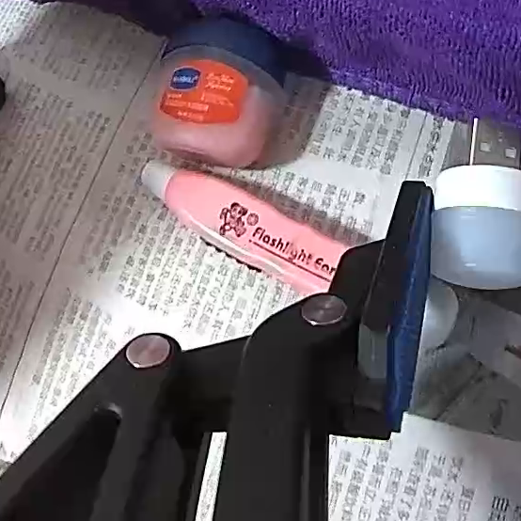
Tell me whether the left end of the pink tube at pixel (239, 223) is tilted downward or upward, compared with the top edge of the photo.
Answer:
up
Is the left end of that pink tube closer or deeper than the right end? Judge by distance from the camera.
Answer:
deeper
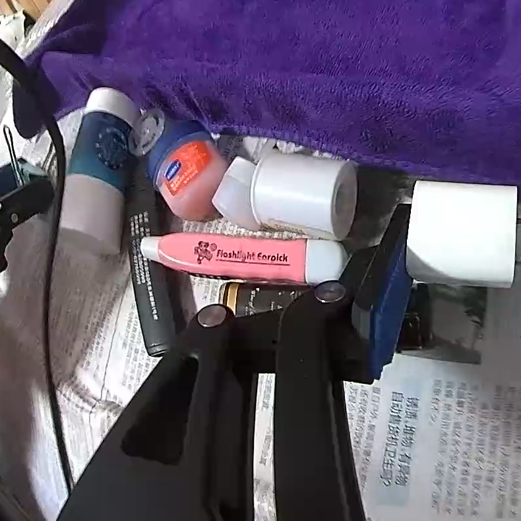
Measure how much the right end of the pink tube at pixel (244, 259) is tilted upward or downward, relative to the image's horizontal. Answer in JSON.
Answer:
{"direction": "down", "degrees": 5}
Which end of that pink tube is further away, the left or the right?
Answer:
left
